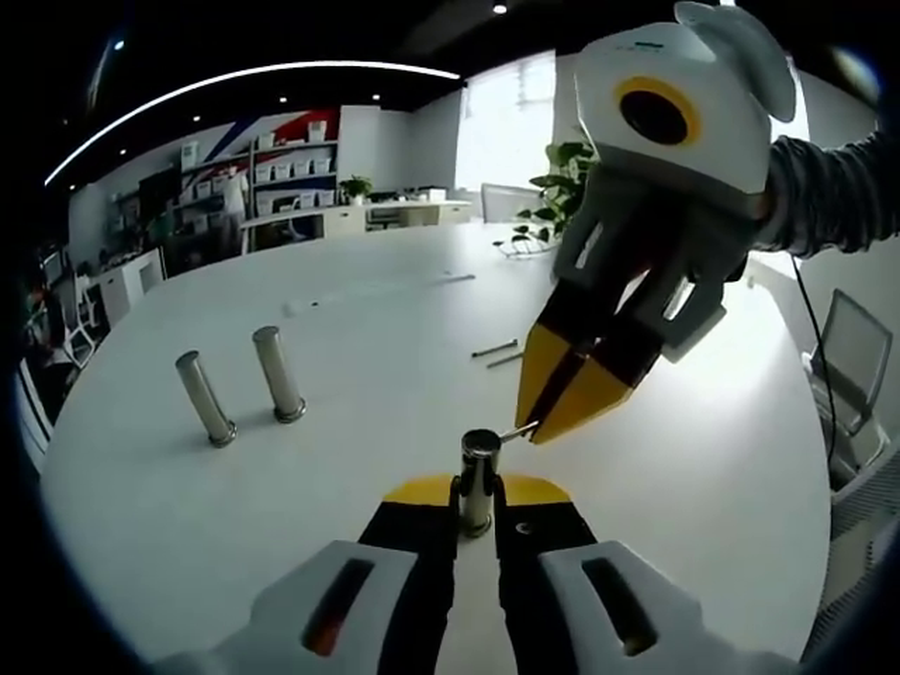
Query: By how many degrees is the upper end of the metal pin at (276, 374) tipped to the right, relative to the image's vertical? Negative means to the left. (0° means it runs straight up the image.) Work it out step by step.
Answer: Ends: upper (262, 327); lower (294, 420)
Result: -19
